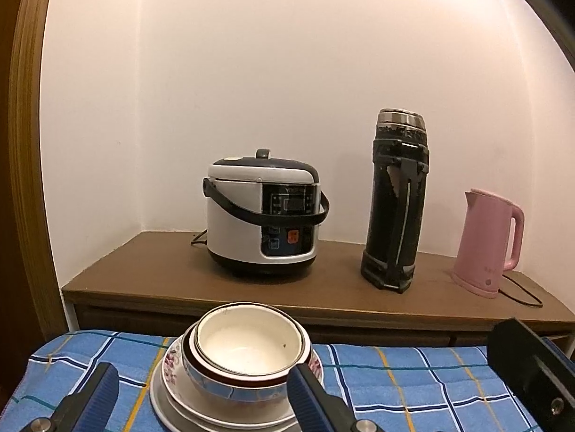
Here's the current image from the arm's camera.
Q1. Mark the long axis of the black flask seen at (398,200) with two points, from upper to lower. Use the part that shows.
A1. (398,109) and (386,290)

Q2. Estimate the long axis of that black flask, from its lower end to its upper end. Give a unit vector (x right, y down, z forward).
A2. x=0.05, y=-0.99, z=-0.14

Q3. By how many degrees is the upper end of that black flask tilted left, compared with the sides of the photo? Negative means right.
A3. -4

